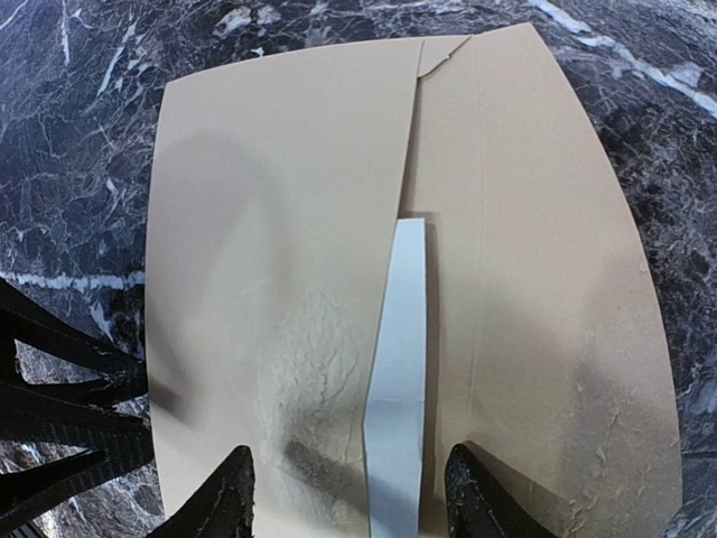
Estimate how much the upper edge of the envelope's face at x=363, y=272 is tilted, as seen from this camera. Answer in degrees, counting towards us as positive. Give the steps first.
Normal (right, down, forward): [-0.28, -0.03, -0.96]
Result: -1
